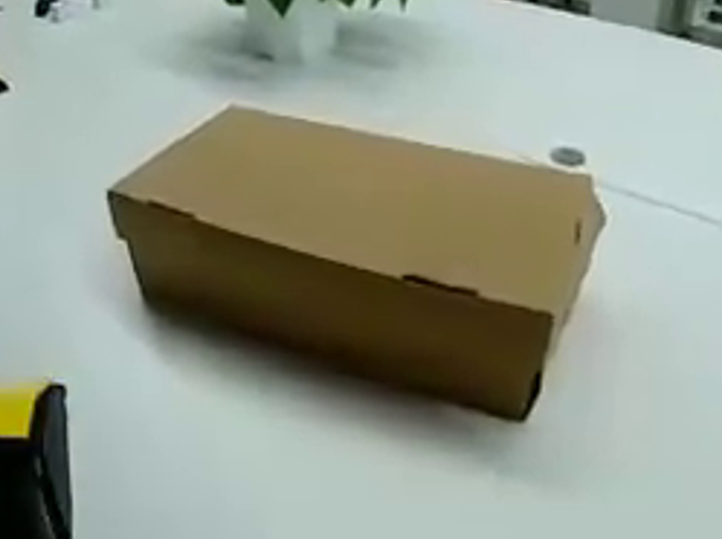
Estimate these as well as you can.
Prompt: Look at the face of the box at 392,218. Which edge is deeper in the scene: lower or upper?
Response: the upper edge

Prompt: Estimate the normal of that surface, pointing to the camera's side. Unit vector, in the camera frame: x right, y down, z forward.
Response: [-0.03, -0.77, -0.63]

